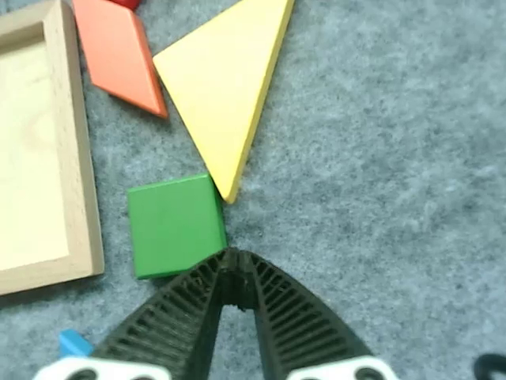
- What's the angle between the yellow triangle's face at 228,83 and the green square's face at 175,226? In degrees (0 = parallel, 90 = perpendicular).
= 1°
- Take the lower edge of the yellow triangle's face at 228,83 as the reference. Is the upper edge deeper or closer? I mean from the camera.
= deeper
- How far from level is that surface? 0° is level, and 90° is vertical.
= 2°
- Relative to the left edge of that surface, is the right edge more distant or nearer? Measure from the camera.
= nearer
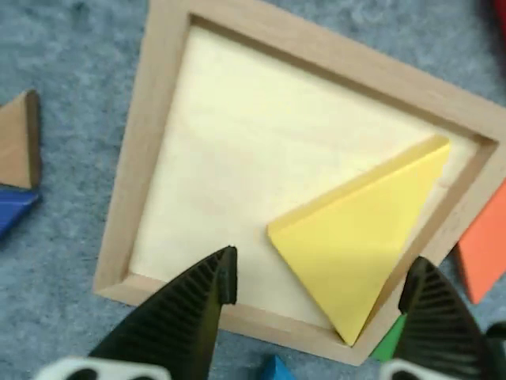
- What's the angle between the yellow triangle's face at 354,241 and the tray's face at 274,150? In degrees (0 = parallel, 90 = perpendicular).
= 2°
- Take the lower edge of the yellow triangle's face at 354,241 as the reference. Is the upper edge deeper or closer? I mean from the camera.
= closer
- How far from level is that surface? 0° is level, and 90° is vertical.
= 4°
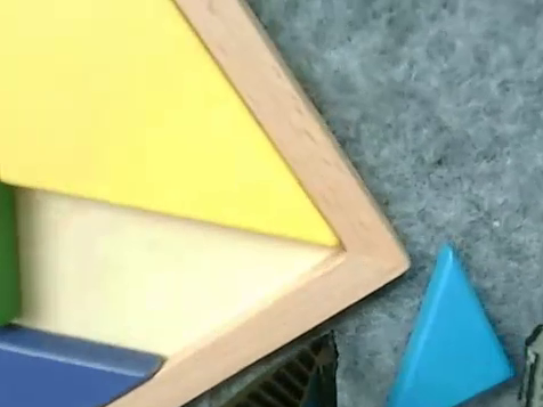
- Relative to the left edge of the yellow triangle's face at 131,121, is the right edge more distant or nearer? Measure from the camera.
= nearer
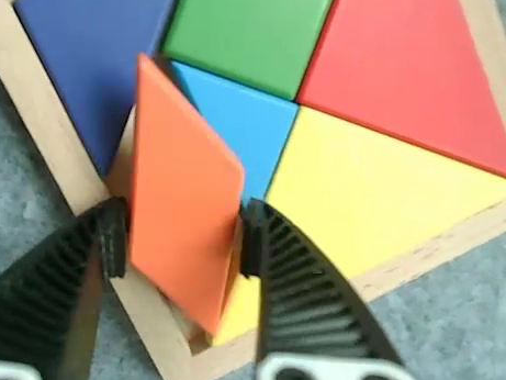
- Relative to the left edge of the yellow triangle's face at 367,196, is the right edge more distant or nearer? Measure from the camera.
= more distant
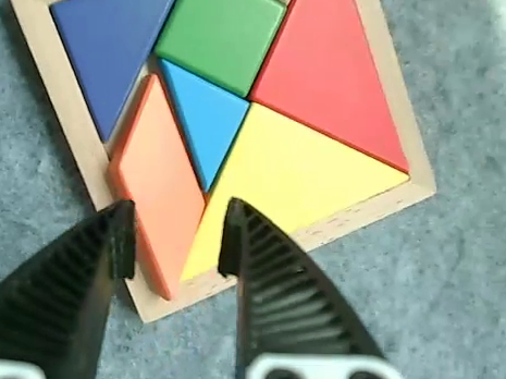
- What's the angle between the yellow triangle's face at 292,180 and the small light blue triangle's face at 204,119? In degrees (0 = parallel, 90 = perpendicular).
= 1°
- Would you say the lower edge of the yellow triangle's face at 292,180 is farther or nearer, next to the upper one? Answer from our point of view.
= farther
